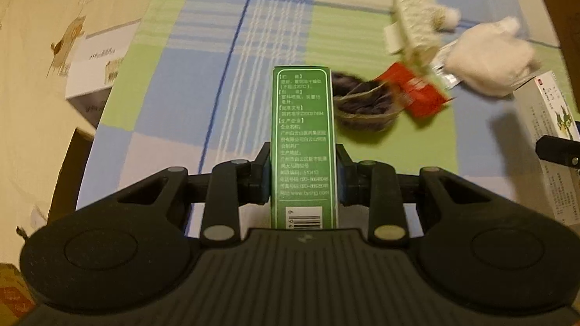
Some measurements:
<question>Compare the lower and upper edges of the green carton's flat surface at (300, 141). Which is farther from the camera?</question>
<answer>Upper</answer>
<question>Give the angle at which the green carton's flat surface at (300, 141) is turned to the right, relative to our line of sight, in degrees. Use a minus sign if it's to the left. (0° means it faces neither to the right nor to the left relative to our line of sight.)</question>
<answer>0</answer>
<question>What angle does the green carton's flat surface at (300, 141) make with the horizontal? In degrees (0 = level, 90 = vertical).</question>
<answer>1 degree</answer>
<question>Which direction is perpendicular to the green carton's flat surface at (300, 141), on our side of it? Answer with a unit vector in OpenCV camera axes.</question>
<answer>(-0.04, -0.18, -0.98)</answer>
